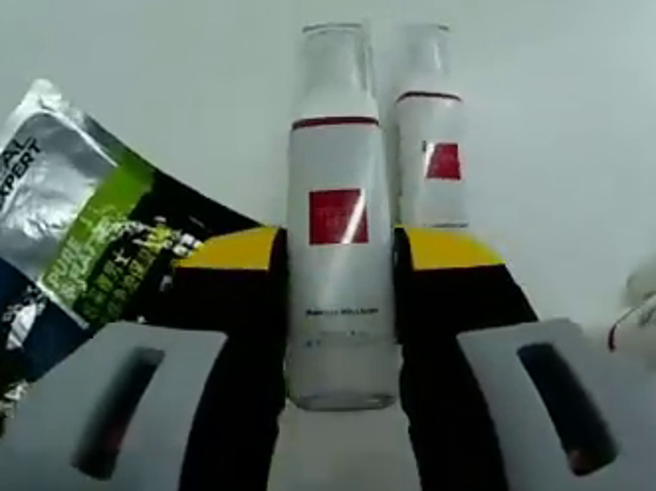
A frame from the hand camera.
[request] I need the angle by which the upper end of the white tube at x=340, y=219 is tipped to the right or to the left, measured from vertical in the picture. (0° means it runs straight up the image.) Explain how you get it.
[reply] Ends: upper x=335, y=24; lower x=345, y=409
Result: 1 degree left
